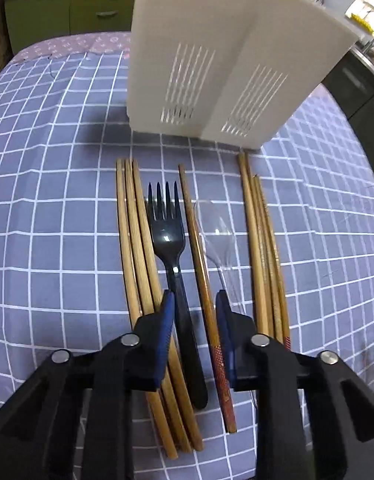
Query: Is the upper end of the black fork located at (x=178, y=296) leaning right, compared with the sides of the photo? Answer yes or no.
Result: no
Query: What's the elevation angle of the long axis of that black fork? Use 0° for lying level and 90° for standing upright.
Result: 2 degrees
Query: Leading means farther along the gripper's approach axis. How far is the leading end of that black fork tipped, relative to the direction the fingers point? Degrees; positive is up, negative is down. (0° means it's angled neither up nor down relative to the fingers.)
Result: 59
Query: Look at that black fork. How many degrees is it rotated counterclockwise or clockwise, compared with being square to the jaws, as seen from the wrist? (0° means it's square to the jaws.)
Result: counterclockwise by 12 degrees
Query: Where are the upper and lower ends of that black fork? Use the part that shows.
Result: (x=160, y=181) and (x=201, y=408)
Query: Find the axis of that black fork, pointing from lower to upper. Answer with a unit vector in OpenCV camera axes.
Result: x=-0.17, y=-0.94, z=0.28
